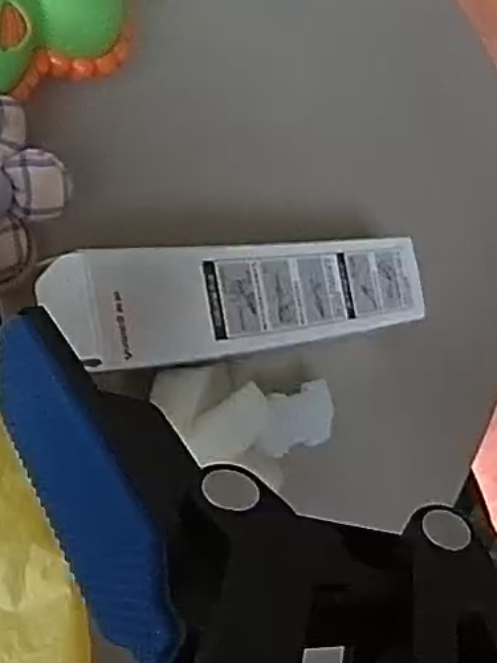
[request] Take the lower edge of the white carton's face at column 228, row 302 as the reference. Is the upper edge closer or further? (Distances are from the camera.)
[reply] further
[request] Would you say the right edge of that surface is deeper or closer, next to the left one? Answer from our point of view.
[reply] deeper
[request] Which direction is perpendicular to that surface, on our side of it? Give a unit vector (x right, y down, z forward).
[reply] (0.72, -0.20, -0.66)
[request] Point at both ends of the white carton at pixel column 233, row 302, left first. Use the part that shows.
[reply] column 37, row 320 and column 424, row 275
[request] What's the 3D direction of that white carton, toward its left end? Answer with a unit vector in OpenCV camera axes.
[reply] (-0.66, 0.08, -0.75)
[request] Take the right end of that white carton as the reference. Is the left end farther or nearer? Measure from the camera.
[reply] nearer
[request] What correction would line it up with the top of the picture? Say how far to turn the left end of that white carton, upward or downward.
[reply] turn it 7 degrees up
